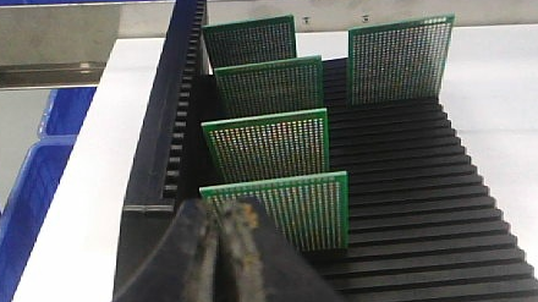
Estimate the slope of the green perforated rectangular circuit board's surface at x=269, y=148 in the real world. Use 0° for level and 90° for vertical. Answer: 75 degrees.
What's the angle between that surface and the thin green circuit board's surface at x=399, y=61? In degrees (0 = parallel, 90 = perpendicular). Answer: 3 degrees.
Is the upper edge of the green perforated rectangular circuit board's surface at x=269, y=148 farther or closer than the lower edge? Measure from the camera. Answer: Closer.
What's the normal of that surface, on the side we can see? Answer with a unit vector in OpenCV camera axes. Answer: x=0.13, y=0.76, z=-0.63
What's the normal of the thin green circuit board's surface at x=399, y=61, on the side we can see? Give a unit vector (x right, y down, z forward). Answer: x=0.11, y=0.80, z=-0.59
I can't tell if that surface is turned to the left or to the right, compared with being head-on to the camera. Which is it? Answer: Right.
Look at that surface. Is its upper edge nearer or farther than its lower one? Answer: Nearer.
